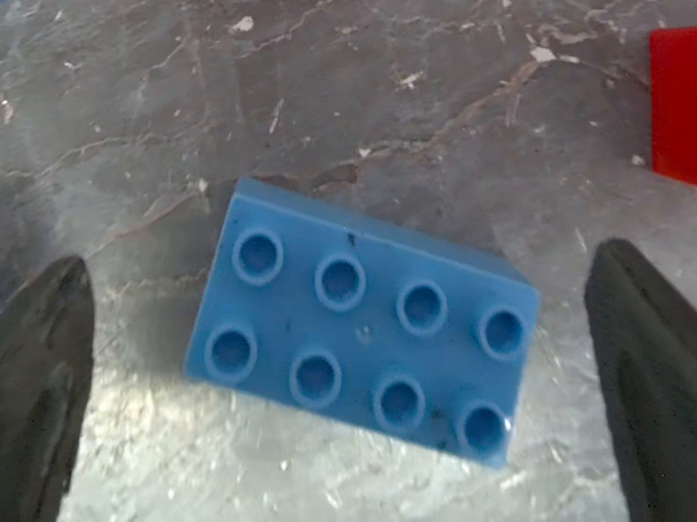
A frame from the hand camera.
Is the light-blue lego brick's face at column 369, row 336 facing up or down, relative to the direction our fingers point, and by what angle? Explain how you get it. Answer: Normal (right, down, forward): (0.10, 0.20, -0.97)
Fingers: (0.00, -0.78, 0.63)
Result: up by 40 degrees
